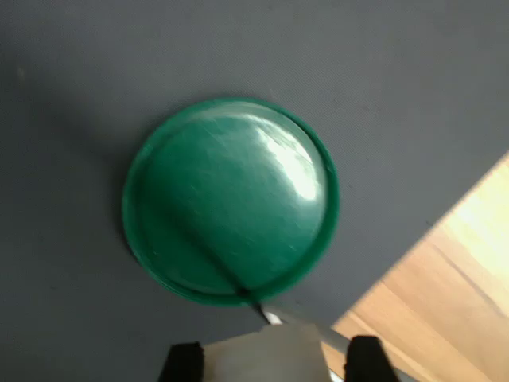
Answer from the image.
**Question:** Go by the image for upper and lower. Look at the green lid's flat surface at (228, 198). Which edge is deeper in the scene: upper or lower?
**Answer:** lower

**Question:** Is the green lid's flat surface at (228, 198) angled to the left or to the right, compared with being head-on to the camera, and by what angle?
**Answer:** 6° right

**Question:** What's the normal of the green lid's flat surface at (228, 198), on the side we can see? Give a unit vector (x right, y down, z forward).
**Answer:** x=0.14, y=0.30, z=-0.94

